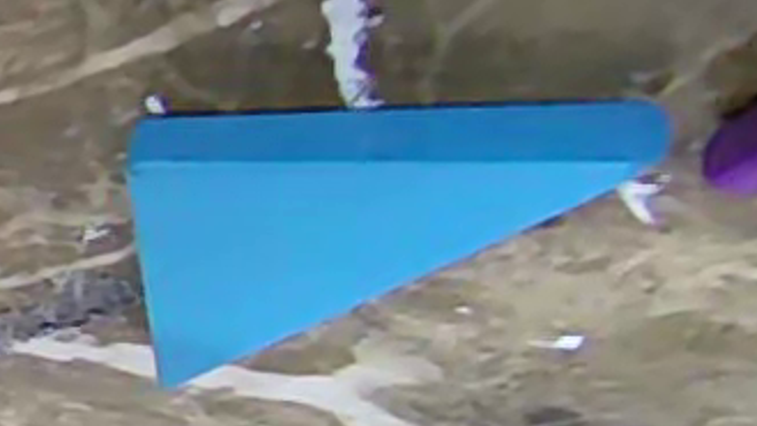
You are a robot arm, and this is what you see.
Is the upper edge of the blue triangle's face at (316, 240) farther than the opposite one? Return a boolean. false
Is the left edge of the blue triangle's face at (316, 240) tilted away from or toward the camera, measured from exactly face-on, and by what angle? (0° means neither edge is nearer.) 5° away from the camera
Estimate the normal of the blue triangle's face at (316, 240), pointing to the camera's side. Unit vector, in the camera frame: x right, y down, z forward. [-0.04, 0.75, -0.66]
